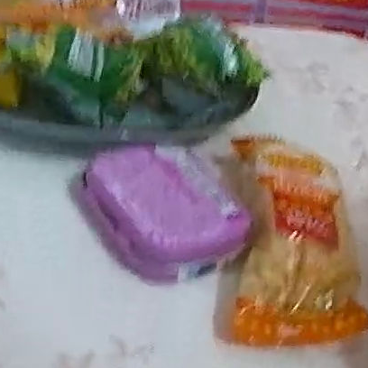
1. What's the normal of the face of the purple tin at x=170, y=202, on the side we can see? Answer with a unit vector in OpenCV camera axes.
(0.20, -0.78, -0.59)
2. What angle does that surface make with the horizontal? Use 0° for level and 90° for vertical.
1°
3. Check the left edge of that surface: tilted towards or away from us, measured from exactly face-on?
towards
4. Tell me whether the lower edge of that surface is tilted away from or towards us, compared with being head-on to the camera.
towards
